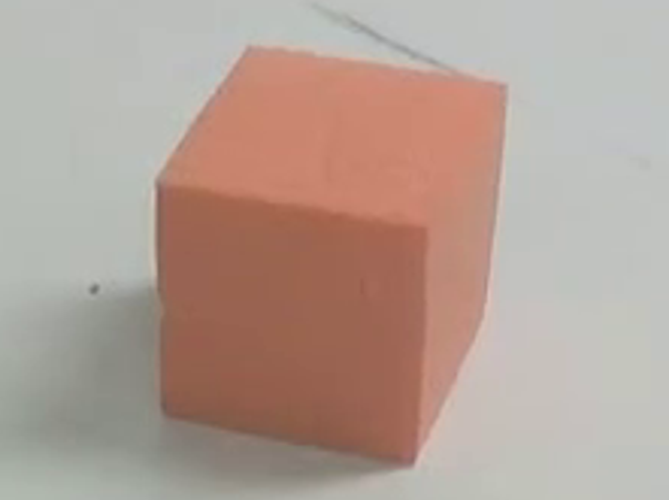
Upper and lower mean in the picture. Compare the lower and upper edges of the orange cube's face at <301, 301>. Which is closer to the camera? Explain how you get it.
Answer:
Normal (right, down, forward): (-0.31, 0.51, -0.80)
Result: The upper edge
